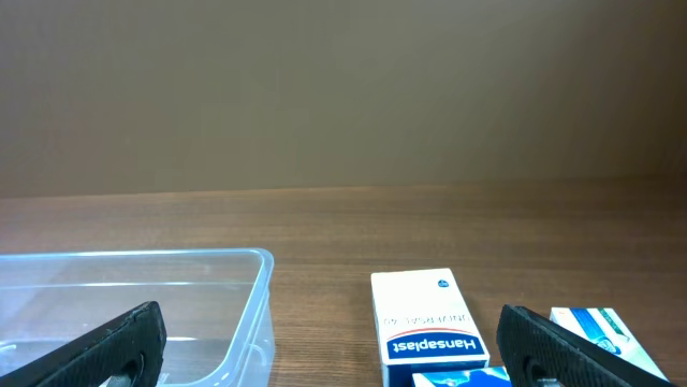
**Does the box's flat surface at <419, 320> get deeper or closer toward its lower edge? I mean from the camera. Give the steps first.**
Normal (right, down, forward): x=-0.07, y=-0.90, z=-0.44
Result: Closer

